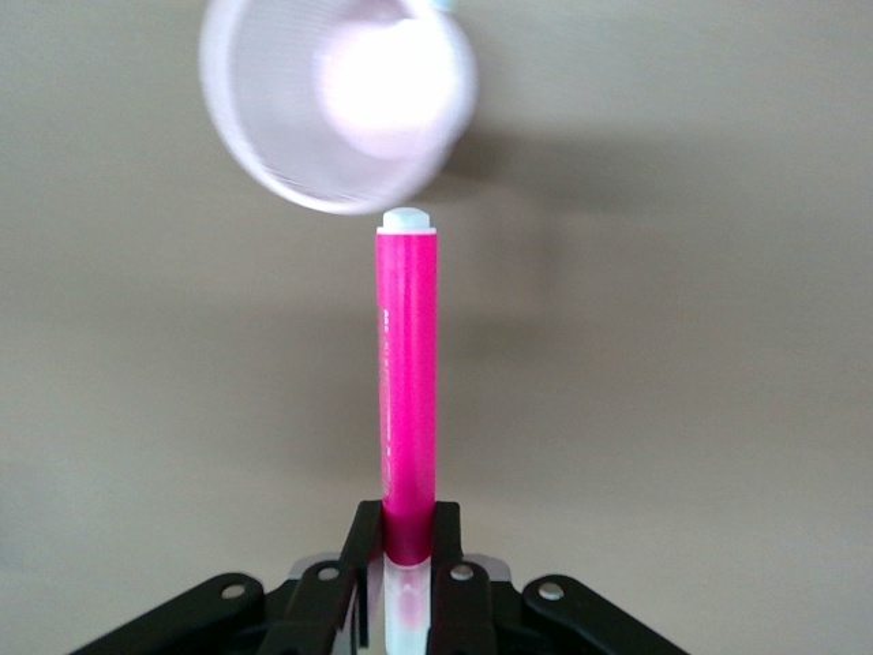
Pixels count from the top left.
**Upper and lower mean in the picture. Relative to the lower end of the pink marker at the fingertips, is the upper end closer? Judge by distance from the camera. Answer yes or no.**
yes

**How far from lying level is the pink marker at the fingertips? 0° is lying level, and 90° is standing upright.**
14 deg

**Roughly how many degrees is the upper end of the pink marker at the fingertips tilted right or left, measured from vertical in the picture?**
1 deg left

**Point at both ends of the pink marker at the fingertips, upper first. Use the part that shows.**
column 407, row 208 and column 410, row 565

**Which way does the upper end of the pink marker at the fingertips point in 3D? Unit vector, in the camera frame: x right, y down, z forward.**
x=0.00, y=-0.98, z=-0.21

